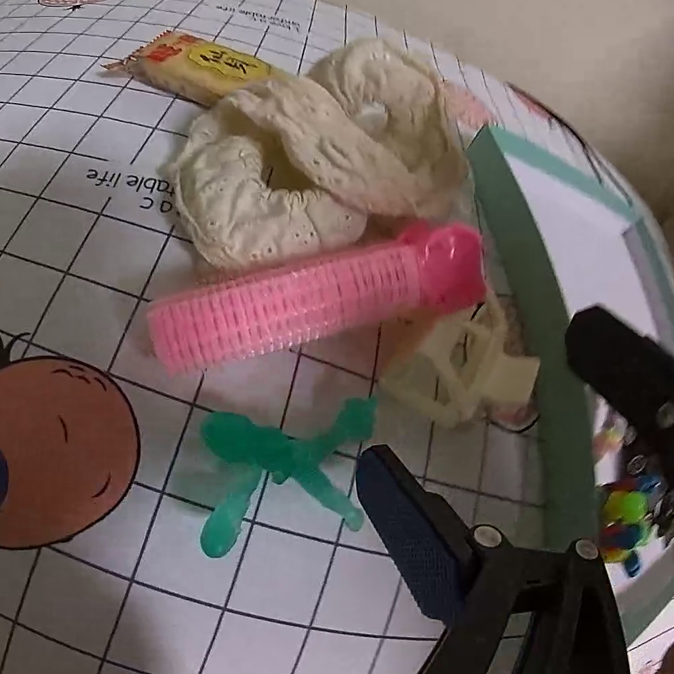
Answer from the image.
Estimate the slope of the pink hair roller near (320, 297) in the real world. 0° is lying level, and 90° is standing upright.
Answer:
13 deg
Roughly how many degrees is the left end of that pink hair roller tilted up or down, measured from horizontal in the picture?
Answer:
down by 15 deg
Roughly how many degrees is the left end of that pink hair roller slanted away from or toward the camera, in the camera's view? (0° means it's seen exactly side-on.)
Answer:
toward the camera by 18 deg
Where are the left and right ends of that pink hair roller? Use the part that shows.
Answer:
(152, 343) and (484, 252)
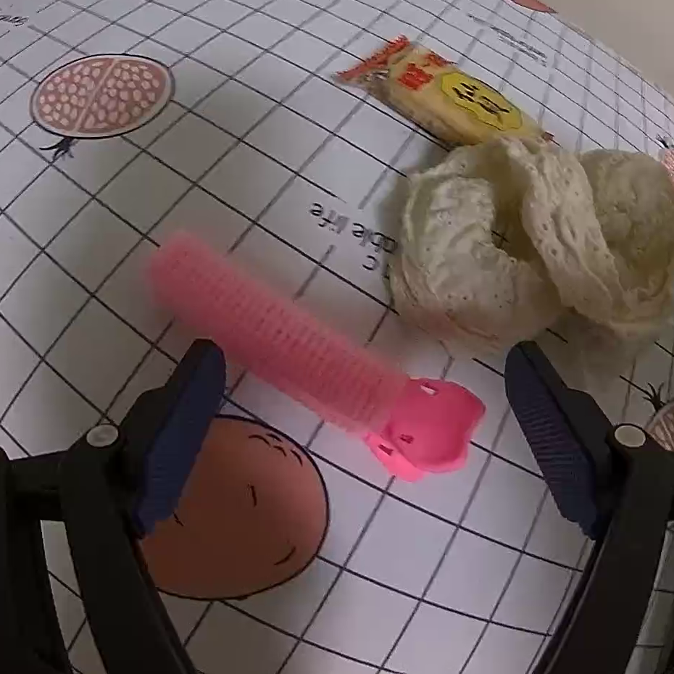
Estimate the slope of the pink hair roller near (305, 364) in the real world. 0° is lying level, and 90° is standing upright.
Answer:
2 deg
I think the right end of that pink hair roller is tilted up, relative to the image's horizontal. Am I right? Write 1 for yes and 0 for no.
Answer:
0
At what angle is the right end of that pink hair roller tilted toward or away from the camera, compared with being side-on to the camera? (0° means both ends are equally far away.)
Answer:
away from the camera by 1 deg
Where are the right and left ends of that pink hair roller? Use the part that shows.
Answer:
(465, 461) and (155, 252)
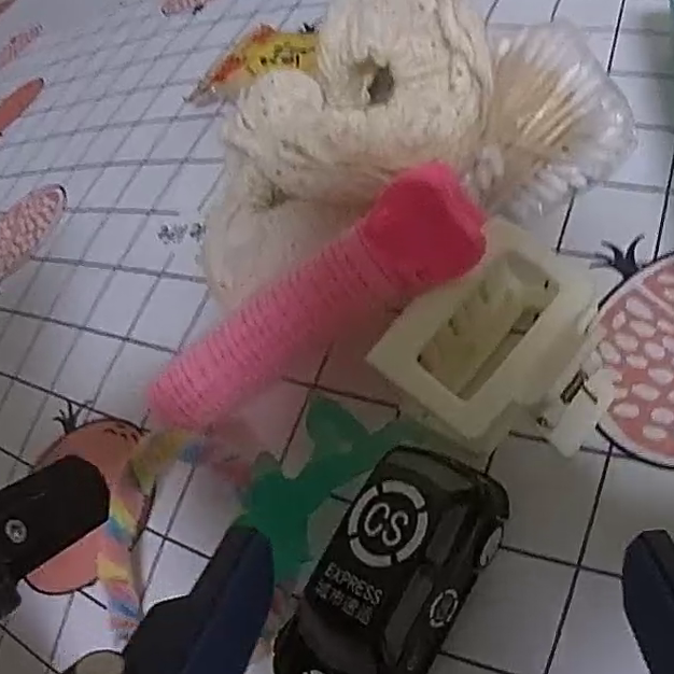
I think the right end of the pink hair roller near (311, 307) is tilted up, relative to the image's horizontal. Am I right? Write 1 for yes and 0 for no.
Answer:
1
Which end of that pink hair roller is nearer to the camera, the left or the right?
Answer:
the right end
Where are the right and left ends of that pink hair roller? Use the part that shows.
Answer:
(473, 198) and (154, 422)
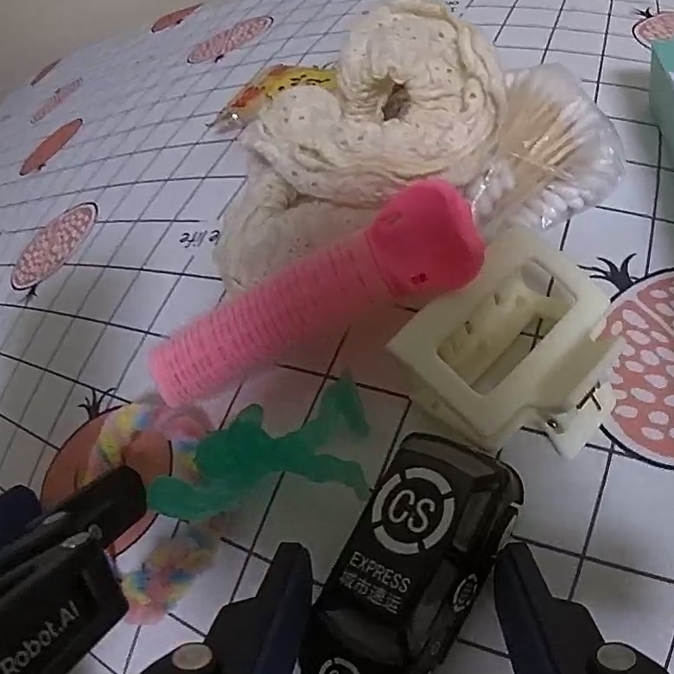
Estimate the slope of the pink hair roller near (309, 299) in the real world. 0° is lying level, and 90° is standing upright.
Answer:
14 deg
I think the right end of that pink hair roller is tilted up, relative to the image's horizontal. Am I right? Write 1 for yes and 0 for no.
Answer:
1
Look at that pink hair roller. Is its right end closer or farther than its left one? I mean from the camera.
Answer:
closer
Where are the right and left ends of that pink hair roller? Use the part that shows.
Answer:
(476, 217) and (148, 391)
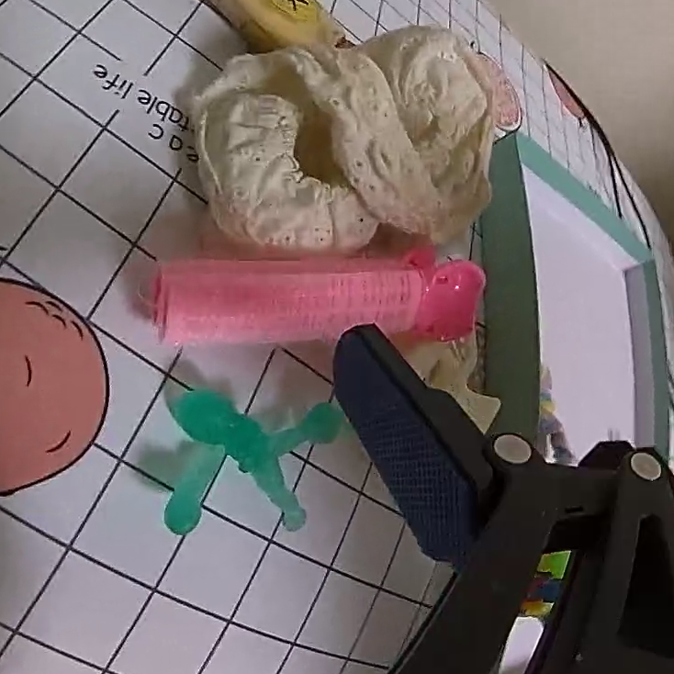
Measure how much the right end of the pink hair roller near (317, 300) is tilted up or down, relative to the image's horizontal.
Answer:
0 deg
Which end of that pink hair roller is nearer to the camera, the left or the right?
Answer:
the left end
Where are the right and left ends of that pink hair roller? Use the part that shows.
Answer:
(485, 295) and (148, 297)
